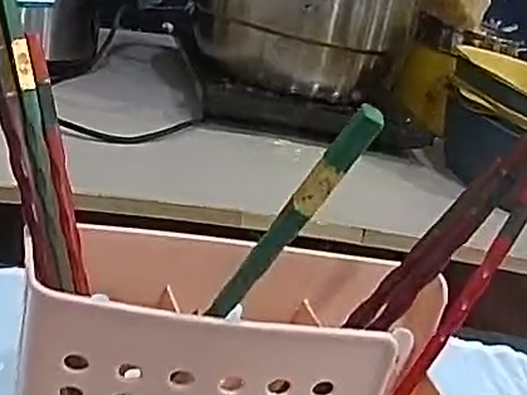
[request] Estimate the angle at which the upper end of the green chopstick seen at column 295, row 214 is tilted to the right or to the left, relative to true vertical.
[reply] 18 deg right
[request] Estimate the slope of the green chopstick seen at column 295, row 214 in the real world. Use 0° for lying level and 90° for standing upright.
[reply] 68 deg
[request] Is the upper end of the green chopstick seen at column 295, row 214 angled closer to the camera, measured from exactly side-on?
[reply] yep
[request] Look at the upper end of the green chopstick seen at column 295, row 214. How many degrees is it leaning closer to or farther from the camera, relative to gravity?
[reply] 13 deg closer
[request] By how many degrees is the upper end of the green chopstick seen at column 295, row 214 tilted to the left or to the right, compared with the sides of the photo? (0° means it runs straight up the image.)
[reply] 38 deg right
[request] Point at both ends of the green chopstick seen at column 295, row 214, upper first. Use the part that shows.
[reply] column 377, row 109 and column 211, row 318
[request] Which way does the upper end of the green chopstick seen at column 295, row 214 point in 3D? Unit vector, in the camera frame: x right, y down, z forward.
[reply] x=0.49, y=-0.66, z=-0.57
